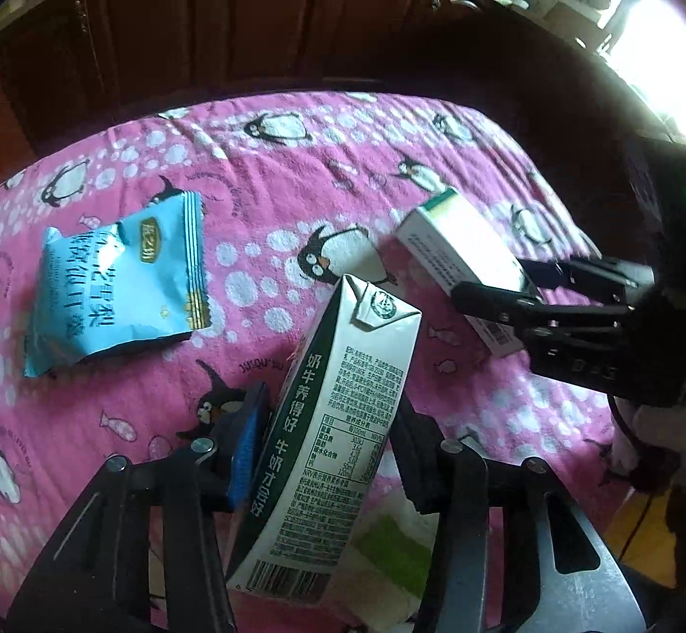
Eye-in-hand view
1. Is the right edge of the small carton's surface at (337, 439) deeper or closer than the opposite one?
Deeper.
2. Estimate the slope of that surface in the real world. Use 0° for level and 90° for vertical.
6°.
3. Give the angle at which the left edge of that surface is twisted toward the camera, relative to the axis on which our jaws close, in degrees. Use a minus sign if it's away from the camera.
15
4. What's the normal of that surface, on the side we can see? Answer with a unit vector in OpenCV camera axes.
x=0.33, y=-0.33, z=-0.89
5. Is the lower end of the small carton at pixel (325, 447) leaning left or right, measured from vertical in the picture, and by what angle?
20° left.
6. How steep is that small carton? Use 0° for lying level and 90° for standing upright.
3°.
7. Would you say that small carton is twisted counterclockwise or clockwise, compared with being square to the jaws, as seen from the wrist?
Clockwise.
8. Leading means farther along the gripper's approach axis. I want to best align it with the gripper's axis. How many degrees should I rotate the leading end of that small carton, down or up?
Turn it 50° down.
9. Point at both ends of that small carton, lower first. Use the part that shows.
(265, 602) and (378, 284)
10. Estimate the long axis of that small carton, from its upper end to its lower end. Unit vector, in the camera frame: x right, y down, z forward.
x=-0.30, y=0.85, z=-0.43
